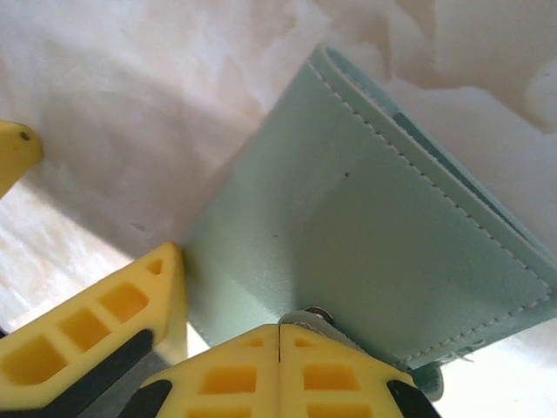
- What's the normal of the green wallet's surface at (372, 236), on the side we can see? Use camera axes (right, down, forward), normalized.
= x=-0.41, y=0.27, z=-0.87
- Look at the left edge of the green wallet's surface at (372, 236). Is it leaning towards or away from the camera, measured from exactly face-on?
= Away from the camera
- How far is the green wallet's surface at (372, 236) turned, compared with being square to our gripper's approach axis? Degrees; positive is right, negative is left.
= -25
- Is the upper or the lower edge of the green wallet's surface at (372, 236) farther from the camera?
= The lower edge
